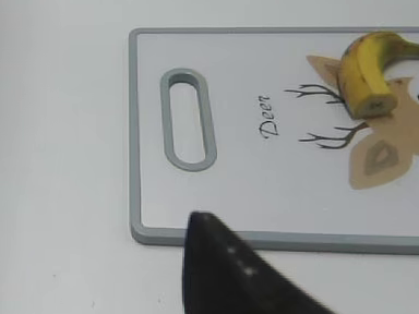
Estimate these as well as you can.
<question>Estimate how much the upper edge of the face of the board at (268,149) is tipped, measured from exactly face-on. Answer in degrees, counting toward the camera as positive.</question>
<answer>-38</answer>
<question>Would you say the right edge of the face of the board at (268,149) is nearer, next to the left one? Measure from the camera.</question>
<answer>No</answer>
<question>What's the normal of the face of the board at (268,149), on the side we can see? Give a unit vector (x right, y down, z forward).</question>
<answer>[0.12, -0.59, -0.79]</answer>
